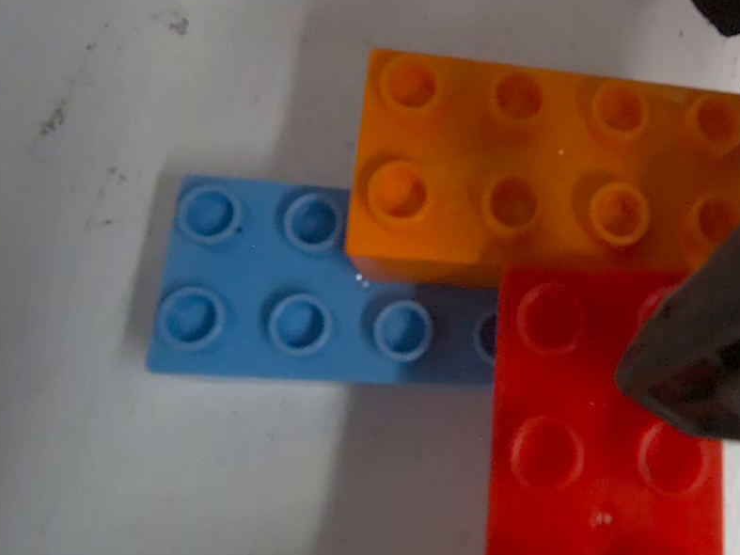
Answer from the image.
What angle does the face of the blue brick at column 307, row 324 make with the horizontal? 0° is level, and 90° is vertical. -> 6°
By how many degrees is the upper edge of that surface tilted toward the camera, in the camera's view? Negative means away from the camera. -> -4
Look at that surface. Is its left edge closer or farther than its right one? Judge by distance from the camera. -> farther
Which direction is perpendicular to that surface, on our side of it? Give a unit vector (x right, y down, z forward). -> x=-0.21, y=-0.12, z=-0.97
